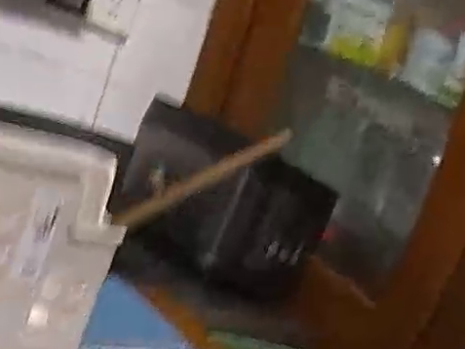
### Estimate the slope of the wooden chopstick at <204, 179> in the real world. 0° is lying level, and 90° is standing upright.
53°

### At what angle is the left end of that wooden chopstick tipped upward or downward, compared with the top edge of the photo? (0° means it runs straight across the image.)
down by 28°

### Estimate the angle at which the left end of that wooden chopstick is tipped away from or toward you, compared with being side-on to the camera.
toward by 5°

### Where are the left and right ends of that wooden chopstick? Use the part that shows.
<115, 228> and <293, 135>

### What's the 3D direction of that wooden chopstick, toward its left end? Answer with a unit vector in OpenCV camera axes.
(-0.86, 0.49, -0.13)

